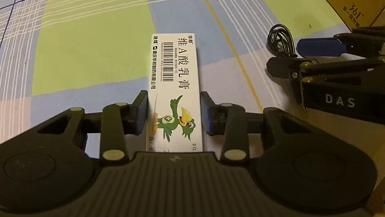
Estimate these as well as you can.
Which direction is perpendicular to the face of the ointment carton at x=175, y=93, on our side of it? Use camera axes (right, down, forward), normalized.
x=0.06, y=-0.27, z=-0.96
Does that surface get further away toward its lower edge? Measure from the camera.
no
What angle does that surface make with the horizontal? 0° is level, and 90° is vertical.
1°
